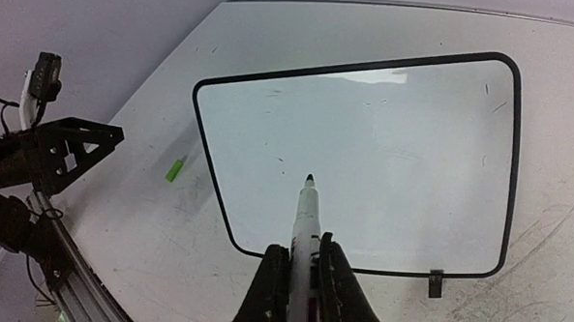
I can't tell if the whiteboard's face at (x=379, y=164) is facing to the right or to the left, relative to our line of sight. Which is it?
Left
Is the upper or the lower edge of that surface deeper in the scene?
Lower
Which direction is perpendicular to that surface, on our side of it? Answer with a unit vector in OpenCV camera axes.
x=-0.43, y=0.41, z=-0.80
